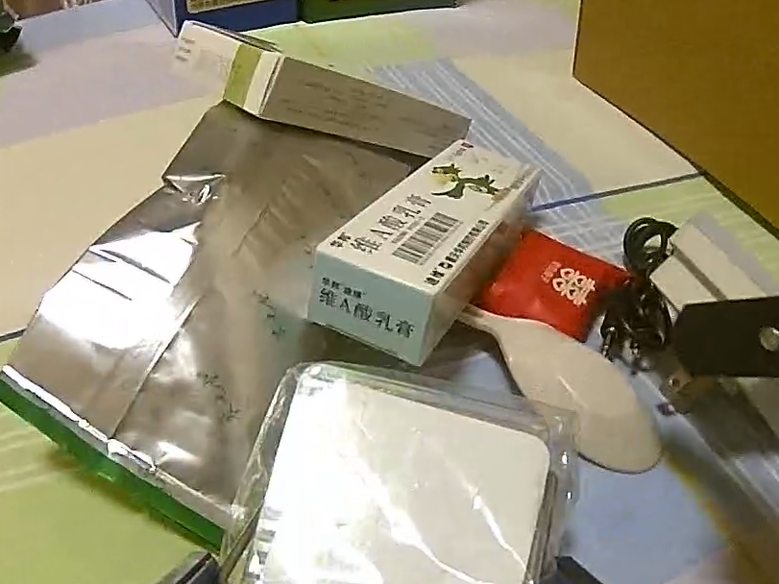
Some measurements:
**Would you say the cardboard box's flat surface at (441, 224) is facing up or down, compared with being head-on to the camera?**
up

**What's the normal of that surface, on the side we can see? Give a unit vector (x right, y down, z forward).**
(0.21, -0.81, -0.54)

